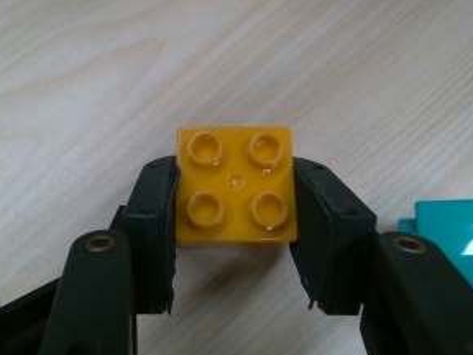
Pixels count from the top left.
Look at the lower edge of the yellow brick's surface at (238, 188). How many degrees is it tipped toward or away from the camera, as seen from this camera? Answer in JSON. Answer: {"direction": "toward", "degrees": 15}
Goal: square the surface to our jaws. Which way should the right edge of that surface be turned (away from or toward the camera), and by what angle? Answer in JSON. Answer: {"turn": "none", "degrees": 0}
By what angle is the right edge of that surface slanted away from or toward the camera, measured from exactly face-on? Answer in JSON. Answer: {"direction": "away", "degrees": 6}
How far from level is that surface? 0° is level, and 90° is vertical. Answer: 1°
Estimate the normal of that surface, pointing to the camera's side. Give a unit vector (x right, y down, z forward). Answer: [0.10, -0.28, -0.96]
